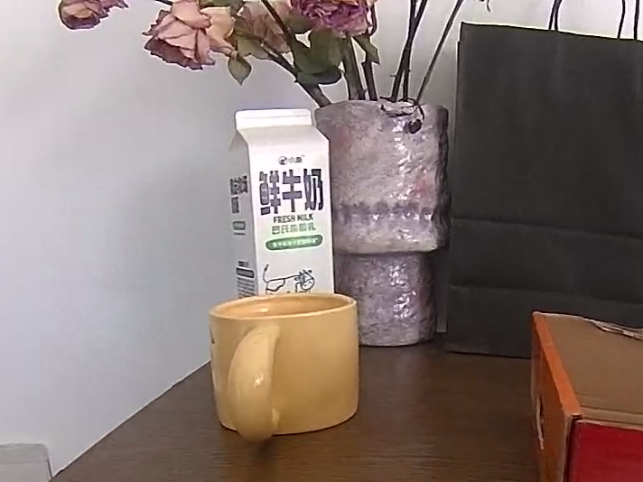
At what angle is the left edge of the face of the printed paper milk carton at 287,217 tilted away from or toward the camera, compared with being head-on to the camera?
19 deg toward the camera
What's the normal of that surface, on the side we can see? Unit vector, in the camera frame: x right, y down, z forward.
(0.38, 0.02, -0.93)
